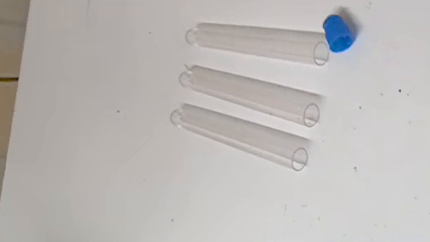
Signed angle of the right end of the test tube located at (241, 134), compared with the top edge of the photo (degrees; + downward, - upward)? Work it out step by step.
Ends: right (309, 157); left (172, 111)
Result: 19
